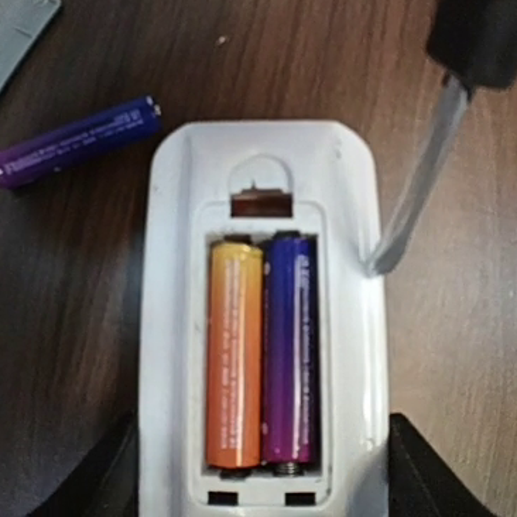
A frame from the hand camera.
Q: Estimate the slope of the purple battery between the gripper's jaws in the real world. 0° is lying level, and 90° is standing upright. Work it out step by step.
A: Ends: upper column 289, row 233; lower column 289, row 472
Axis, lower to upper (right, down, forward): [0.01, -0.97, 0.23]
Up: [0.06, -0.10, -0.99]
Result: 7°.
